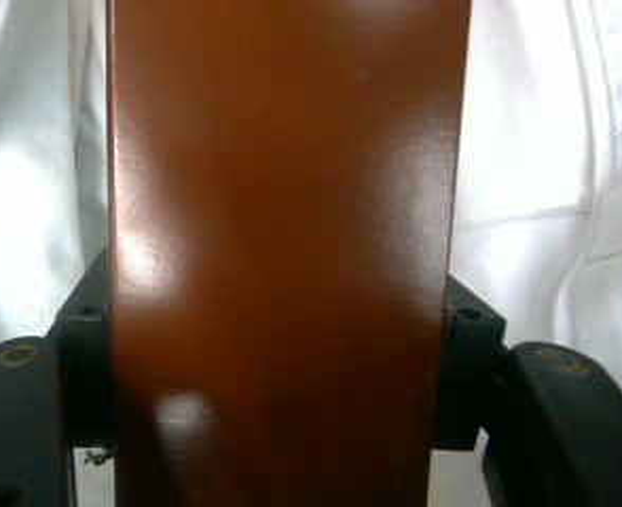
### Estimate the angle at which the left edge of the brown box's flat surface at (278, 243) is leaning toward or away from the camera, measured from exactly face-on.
7° toward.

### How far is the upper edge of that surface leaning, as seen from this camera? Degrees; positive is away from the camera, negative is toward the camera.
-6

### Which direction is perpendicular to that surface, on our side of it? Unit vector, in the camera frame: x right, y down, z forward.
(0.18, 0.13, -0.98)

